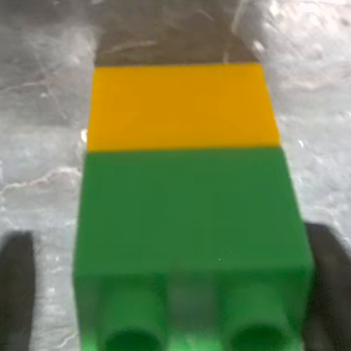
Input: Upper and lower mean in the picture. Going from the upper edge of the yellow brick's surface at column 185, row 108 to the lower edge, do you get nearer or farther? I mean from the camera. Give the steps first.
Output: Normal (right, down, forward): [0.02, -0.60, -0.80]
Result: nearer
